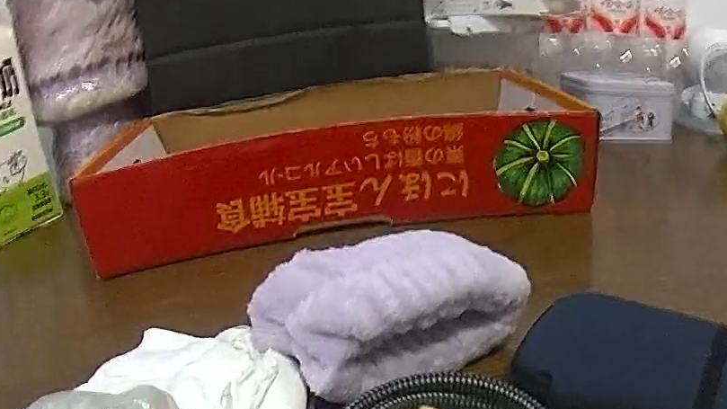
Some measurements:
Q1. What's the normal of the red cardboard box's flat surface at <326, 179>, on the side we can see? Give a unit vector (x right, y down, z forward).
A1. (0.08, 0.34, -0.94)

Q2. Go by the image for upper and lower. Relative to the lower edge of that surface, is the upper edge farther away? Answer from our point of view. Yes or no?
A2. no

